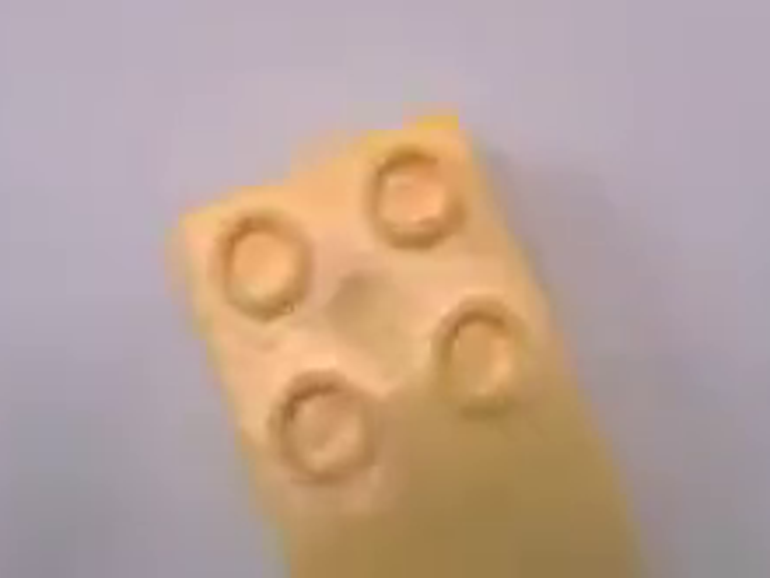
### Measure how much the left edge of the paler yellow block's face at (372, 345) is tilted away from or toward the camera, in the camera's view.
away from the camera by 1 deg

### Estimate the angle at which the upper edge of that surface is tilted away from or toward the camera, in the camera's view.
away from the camera by 3 deg

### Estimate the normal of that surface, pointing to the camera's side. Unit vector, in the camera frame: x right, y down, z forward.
[-0.01, -0.09, -1.00]

